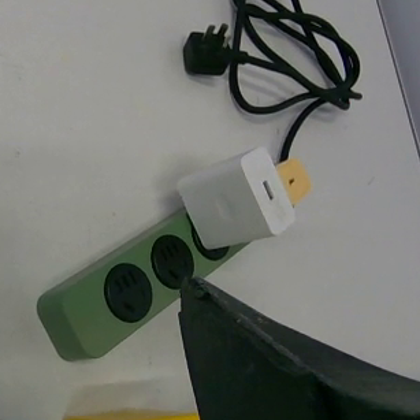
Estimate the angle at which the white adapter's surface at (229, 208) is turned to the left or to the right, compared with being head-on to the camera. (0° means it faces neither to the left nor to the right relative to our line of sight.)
35 deg to the left

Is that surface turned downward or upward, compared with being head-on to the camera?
Downward

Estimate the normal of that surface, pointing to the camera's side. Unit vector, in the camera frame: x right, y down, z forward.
x=-0.55, y=0.39, z=-0.74

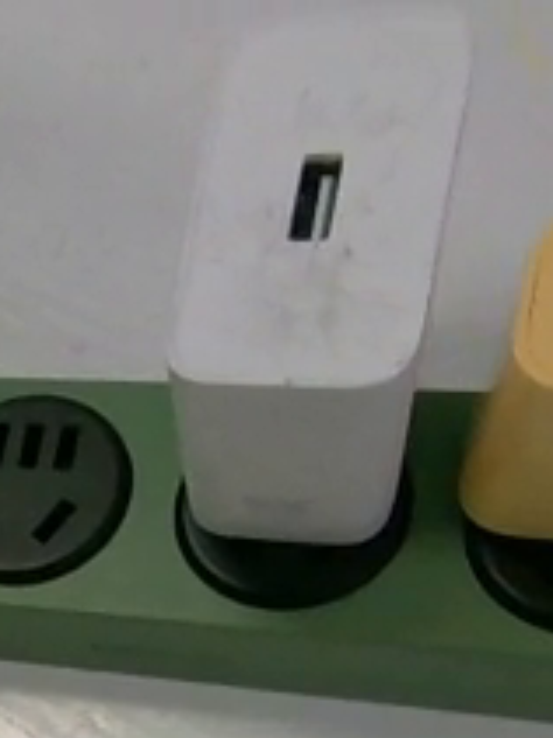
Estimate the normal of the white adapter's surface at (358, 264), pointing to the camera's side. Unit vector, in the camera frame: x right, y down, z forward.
x=-0.02, y=-0.46, z=-0.89

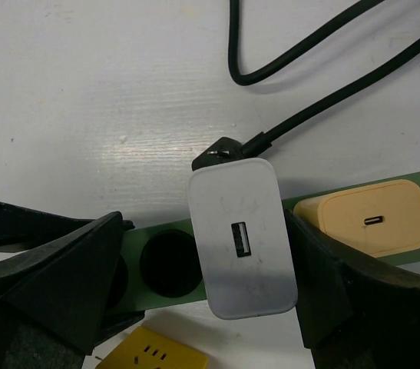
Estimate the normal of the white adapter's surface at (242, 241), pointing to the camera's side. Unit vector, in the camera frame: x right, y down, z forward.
x=-0.13, y=-0.06, z=-0.99

